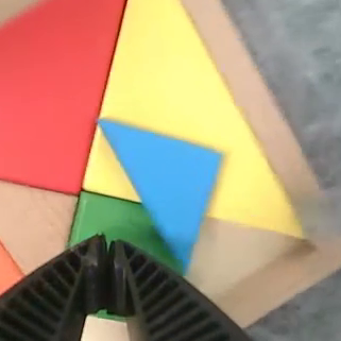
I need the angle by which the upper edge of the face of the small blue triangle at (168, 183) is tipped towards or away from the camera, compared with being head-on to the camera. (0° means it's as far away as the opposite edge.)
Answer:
10° towards the camera.
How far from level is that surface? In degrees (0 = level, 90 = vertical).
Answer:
4°.
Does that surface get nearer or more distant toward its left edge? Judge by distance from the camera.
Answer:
Nearer.
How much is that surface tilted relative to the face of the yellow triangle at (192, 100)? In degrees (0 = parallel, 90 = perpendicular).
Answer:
2°.
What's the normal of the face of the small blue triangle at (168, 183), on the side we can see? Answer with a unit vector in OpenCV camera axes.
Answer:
[0.21, 0.15, -0.97]
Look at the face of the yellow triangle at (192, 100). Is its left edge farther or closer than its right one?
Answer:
Closer.
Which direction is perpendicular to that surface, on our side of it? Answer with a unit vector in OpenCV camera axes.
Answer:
[0.22, 0.12, -0.97]
